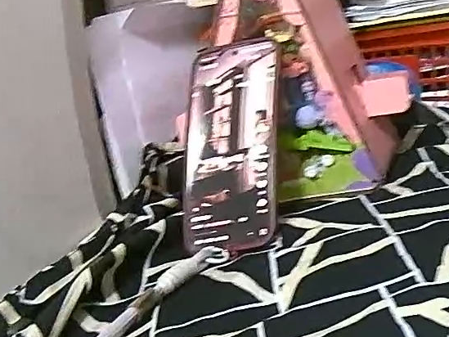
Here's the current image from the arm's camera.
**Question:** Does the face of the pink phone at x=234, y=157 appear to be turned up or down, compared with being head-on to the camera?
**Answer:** Up.

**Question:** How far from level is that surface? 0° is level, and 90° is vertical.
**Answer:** 60 deg.

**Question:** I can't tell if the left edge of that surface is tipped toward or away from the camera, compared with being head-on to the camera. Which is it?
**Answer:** Away.

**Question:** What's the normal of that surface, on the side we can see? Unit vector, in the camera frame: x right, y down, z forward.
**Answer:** (-0.40, -0.21, -0.89)

